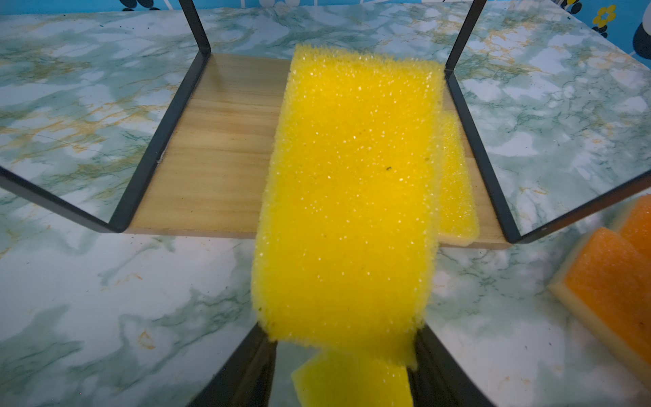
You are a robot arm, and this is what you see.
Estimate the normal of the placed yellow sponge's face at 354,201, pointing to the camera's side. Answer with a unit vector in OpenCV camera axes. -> x=-0.04, y=-0.19, z=-0.98
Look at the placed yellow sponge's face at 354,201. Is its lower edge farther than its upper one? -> no
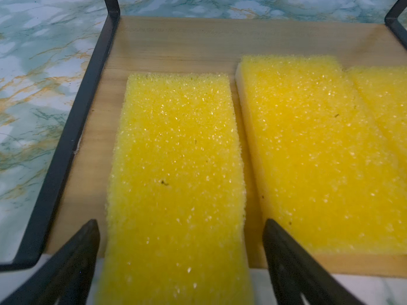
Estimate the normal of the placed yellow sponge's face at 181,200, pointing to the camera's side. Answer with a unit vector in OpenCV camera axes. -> x=0.11, y=-0.39, z=-0.92
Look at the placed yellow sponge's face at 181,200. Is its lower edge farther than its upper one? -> no
